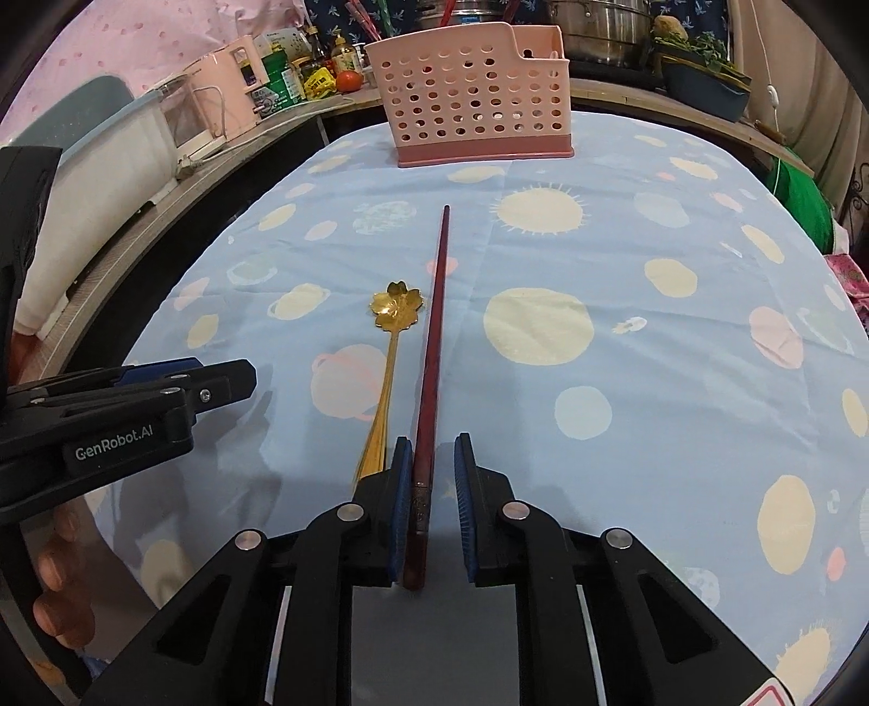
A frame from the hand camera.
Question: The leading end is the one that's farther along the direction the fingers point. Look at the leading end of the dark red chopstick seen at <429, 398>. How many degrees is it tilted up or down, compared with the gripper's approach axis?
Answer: Up by 38 degrees.

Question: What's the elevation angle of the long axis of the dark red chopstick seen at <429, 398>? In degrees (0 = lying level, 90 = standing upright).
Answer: 2 degrees.

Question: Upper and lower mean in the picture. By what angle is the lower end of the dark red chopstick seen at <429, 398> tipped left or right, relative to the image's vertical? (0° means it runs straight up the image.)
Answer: Left by 5 degrees.

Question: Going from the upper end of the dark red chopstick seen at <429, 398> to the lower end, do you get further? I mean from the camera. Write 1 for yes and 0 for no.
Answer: 0

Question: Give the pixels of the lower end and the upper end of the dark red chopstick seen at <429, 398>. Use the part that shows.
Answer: <413, 590> and <446, 205>

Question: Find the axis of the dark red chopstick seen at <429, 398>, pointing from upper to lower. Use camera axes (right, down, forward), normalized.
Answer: (-0.06, 0.78, -0.62)

